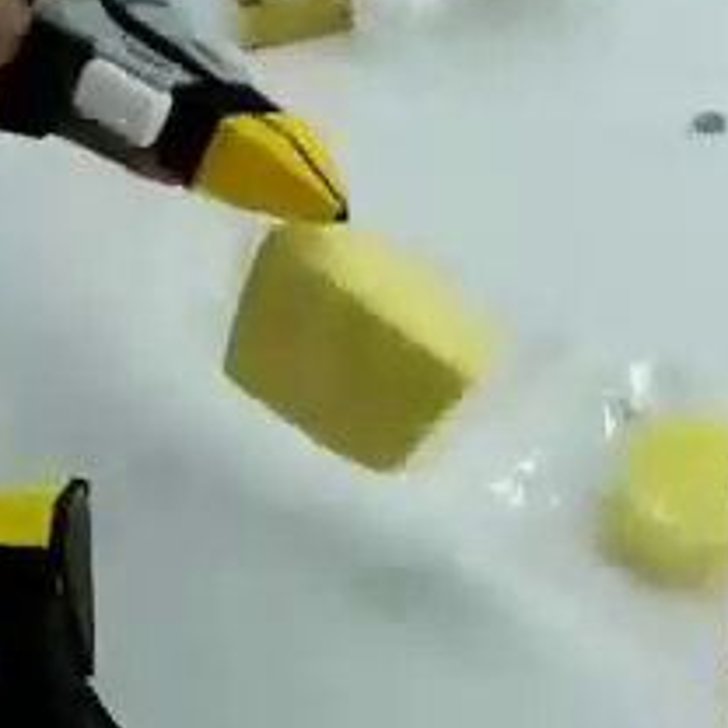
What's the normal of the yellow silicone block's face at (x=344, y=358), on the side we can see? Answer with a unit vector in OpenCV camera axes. (-0.35, 0.48, -0.80)
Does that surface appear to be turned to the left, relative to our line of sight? Yes
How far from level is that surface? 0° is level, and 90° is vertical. 72°
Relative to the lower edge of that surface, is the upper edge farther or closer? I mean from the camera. Closer
